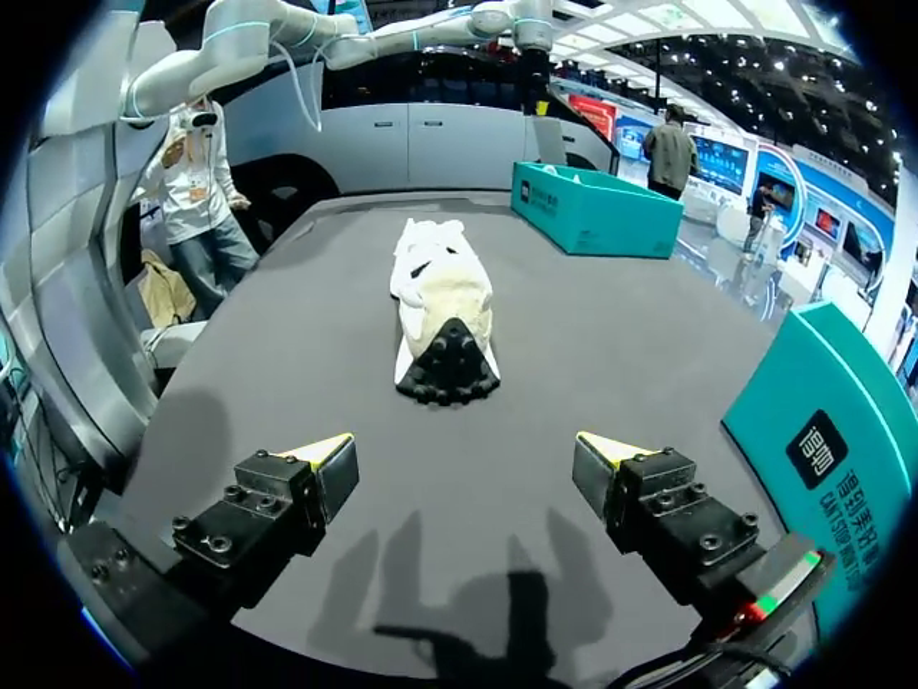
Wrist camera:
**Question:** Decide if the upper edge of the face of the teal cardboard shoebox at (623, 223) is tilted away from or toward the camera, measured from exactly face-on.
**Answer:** toward

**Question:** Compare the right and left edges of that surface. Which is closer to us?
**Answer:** left

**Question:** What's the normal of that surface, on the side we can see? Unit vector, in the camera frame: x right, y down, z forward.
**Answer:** (0.16, 0.65, -0.75)

